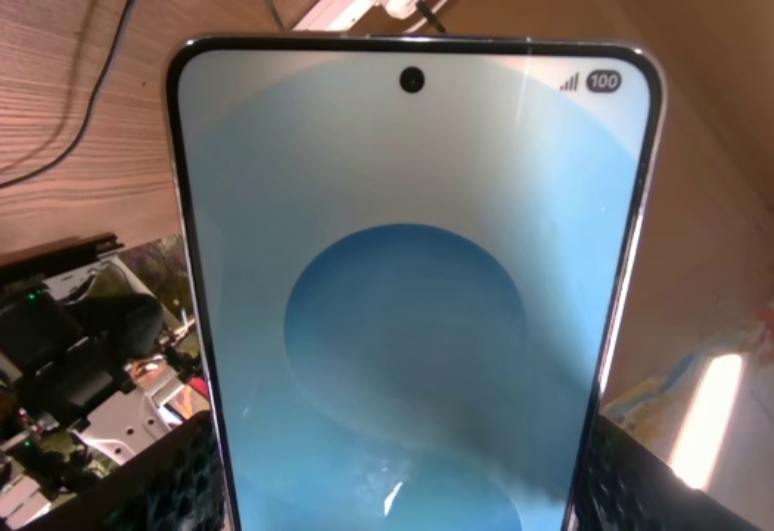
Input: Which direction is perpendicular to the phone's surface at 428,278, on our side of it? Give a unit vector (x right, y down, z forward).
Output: x=-0.04, y=0.37, z=-0.93
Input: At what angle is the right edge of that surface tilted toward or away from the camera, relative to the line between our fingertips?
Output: Toward the camera by 1°.
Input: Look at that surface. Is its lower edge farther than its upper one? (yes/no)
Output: Yes.
